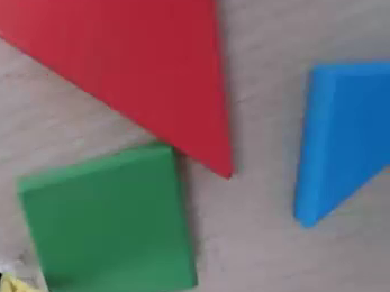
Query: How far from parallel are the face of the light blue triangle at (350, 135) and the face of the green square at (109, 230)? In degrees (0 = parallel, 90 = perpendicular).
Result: 7 deg
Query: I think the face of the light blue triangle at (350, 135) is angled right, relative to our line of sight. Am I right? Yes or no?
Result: yes
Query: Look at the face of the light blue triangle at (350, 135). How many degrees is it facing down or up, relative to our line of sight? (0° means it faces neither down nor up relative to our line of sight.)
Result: 13 deg down
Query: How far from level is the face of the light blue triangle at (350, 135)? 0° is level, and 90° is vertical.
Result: 5 deg
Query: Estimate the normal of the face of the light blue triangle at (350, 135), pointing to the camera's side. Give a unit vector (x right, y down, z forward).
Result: [0.32, 0.19, -0.93]
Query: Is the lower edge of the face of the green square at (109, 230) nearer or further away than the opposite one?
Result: further away
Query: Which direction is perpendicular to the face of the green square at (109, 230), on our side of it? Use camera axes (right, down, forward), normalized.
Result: [0.26, 0.30, -0.92]
